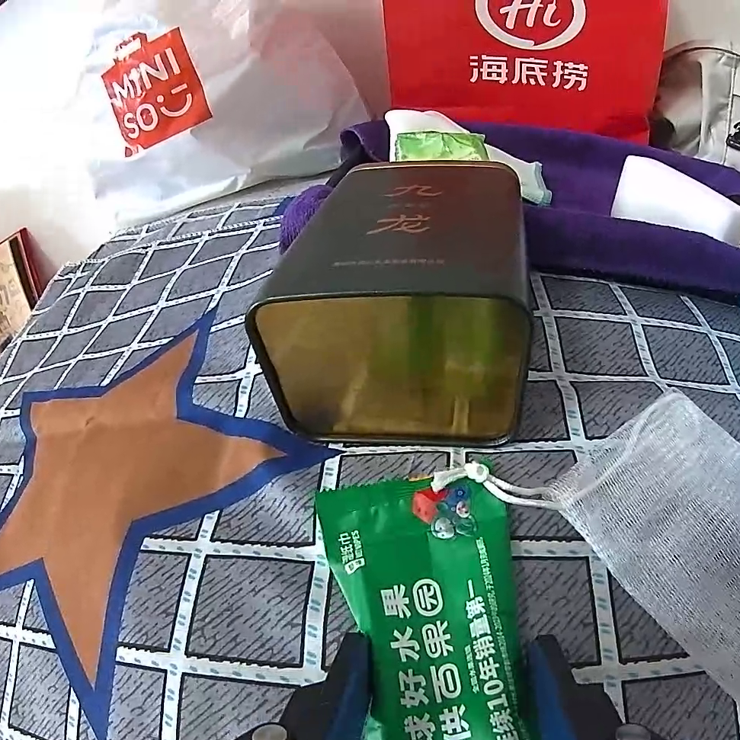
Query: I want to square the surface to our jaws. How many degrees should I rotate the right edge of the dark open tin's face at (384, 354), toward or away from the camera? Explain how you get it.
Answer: Normal (right, down, forward): [-0.18, 0.69, -0.70]
Line between the fingertips: [0.99, -0.02, -0.16]
Result: Turn it away from the camera by 4 degrees.
